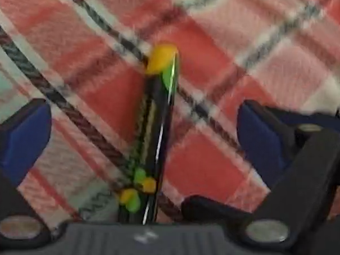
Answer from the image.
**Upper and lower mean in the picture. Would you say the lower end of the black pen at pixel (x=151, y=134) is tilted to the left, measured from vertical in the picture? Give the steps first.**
Ends: lower (x=134, y=225); upper (x=167, y=43)
Result: yes

